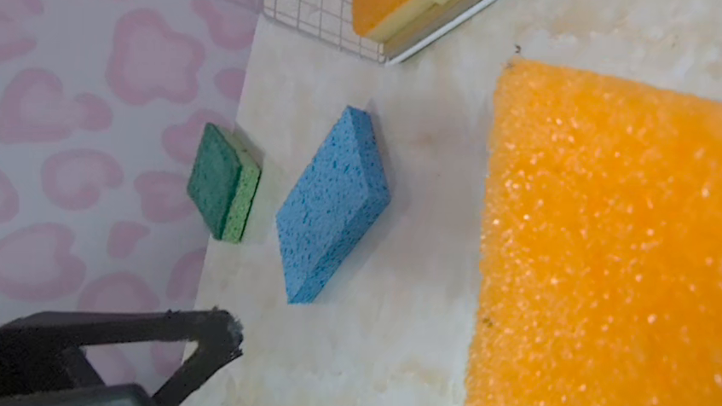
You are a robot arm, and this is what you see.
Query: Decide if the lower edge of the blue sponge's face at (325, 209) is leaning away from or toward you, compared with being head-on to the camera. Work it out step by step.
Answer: Normal (right, down, forward): [-0.89, -0.15, -0.44]
Result: Toward.
